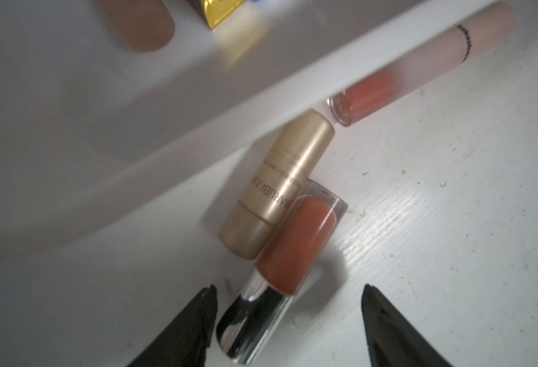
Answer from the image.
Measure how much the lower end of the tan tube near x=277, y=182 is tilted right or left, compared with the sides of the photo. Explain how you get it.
Ends: lower x=233, y=252; upper x=319, y=114
Result: 32° left
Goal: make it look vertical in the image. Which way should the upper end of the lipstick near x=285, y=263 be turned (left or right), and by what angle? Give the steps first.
Ends: upper x=328, y=190; lower x=229, y=358
Result: turn it 30° left
